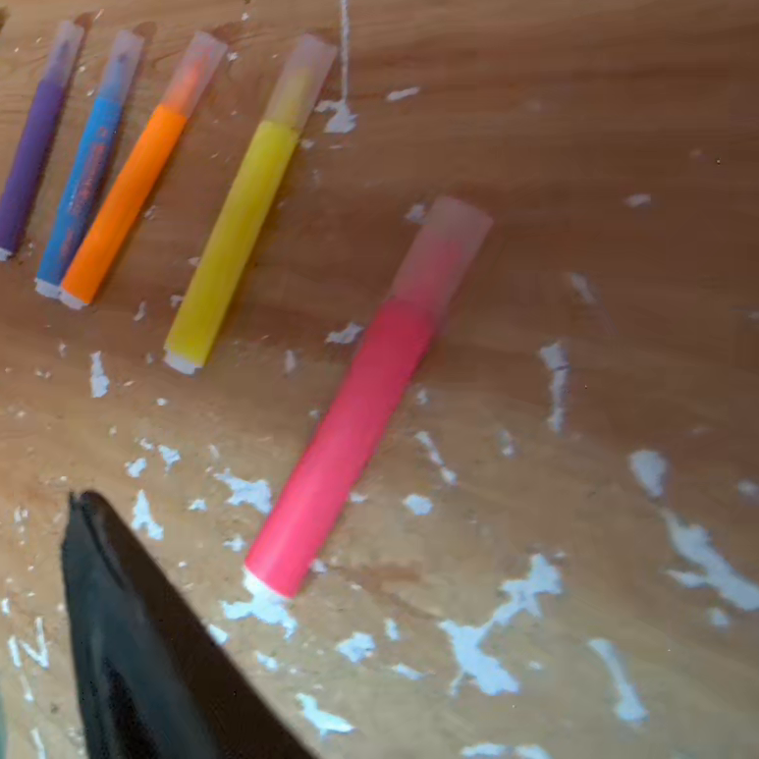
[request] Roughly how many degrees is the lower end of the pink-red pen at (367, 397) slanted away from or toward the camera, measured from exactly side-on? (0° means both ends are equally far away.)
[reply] 0°
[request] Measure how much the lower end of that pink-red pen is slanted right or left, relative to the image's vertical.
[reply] 28° left
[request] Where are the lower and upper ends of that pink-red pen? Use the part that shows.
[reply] (268, 586) and (468, 204)
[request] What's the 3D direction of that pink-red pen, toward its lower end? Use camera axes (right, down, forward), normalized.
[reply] (-0.47, 0.88, -0.02)
